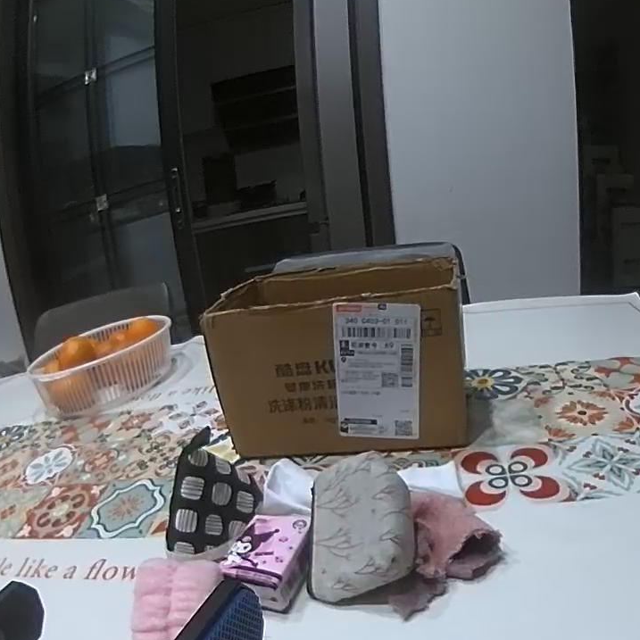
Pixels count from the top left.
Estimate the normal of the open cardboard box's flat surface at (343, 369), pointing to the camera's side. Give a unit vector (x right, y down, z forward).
x=-0.24, y=0.31, z=-0.92
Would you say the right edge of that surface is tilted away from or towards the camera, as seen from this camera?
Towards the camera
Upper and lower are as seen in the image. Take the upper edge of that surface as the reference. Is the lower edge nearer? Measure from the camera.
No
